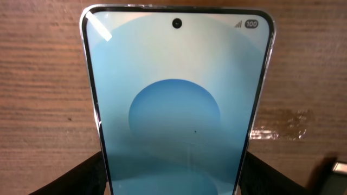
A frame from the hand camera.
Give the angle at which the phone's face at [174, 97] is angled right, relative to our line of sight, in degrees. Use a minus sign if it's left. -1
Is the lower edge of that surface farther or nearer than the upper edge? Farther.
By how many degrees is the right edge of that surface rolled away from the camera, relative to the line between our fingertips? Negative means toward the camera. -1
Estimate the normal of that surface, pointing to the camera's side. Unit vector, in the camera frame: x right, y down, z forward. (-0.02, 0.39, -0.92)
